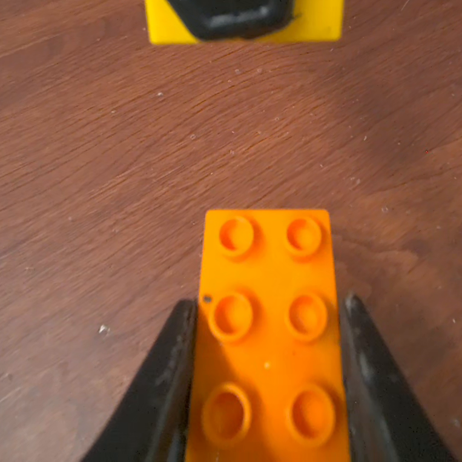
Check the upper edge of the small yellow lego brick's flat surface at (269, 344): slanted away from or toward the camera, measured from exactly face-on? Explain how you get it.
Normal (right, down, forward): [-0.07, -0.36, -0.93]
Result: Away

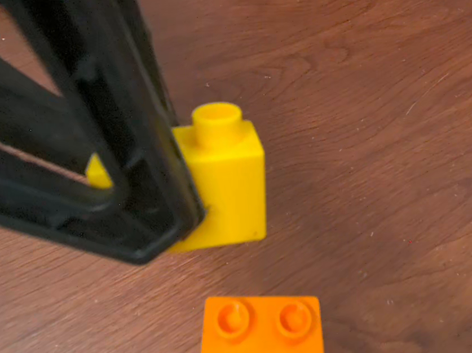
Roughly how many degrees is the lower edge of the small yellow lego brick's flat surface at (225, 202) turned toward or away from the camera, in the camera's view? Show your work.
Normal (right, down, forward): [0.17, 0.43, -0.88]
Result: 30° away

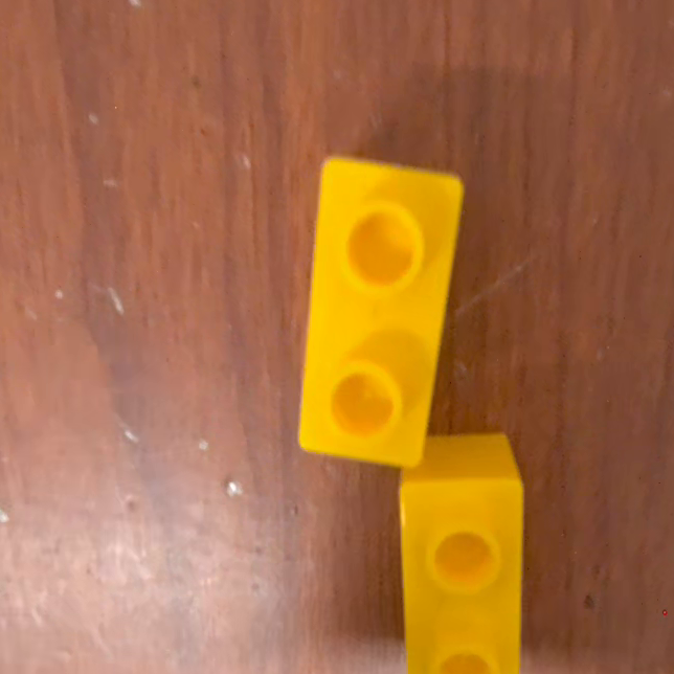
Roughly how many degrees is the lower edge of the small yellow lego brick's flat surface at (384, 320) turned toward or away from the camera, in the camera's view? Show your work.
Normal (right, down, forward): [-0.09, 0.18, -0.98]
Result: 9° away

